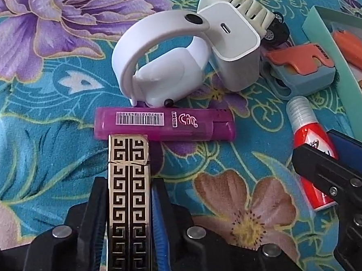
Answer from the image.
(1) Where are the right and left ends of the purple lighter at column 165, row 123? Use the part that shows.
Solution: column 235, row 127 and column 94, row 120
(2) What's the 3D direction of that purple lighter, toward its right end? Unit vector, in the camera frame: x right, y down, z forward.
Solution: x=0.98, y=0.04, z=0.21
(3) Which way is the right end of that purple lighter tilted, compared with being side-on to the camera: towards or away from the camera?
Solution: Away
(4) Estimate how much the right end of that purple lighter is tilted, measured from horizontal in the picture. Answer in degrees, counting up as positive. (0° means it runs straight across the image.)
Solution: -3
